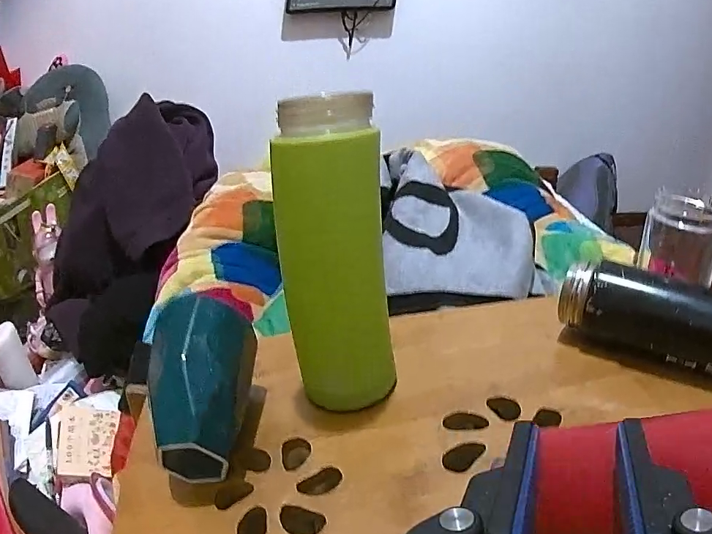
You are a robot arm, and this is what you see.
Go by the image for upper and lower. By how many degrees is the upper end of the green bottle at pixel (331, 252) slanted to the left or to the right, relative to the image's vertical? left by 5 deg
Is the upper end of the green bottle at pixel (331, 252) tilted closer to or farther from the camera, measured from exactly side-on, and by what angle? closer by 23 deg
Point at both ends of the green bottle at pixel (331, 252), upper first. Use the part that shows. (327, 93) and (357, 409)
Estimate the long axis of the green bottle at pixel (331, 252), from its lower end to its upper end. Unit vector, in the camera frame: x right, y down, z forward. [-0.10, -0.92, -0.39]
